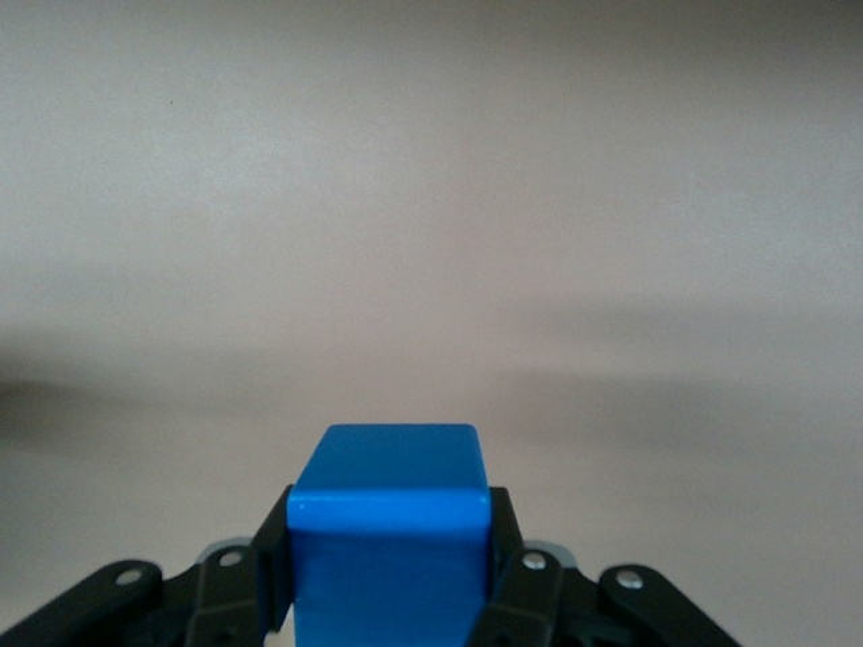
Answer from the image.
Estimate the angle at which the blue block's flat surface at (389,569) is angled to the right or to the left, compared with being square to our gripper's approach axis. 1 degree to the left.
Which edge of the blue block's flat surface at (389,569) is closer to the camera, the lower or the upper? The upper edge.
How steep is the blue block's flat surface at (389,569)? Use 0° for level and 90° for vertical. 6 degrees.
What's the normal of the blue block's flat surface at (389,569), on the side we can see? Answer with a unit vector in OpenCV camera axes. [-0.01, 0.09, -1.00]
